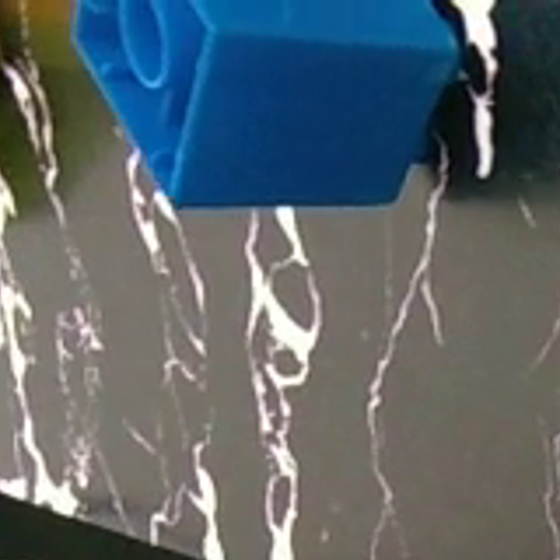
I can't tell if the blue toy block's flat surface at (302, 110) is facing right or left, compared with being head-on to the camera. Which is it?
Right.

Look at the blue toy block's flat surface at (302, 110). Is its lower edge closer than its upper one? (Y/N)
N

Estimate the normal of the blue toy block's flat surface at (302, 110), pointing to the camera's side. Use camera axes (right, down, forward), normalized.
x=0.43, y=0.69, z=-0.58

